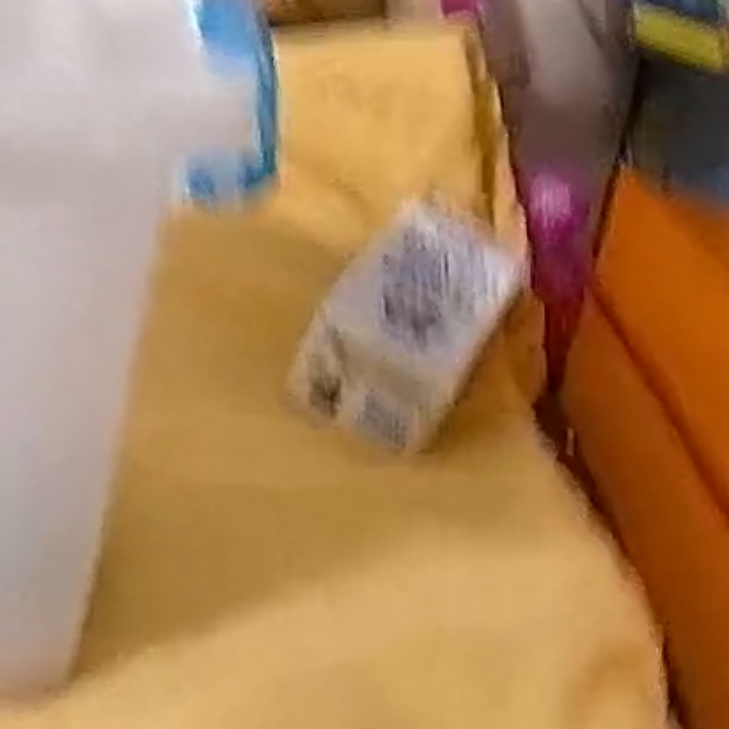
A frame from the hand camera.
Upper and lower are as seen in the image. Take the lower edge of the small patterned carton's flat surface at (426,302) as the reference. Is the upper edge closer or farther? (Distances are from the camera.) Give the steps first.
Normal (right, down, forward): (0.33, -0.73, -0.60)
Result: farther
